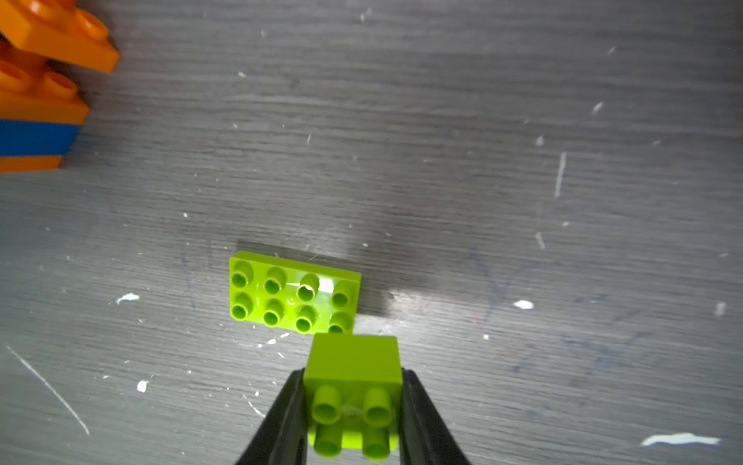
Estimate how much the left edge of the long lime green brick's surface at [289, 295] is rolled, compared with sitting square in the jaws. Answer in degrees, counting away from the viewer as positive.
5
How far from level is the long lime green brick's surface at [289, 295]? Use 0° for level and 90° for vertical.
5 degrees
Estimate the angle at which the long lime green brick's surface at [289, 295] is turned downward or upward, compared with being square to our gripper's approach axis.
13 degrees upward
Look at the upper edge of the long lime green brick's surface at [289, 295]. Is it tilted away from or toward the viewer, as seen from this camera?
Toward the viewer
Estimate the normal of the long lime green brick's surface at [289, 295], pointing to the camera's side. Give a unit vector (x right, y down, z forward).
(-0.06, 0.22, -0.97)
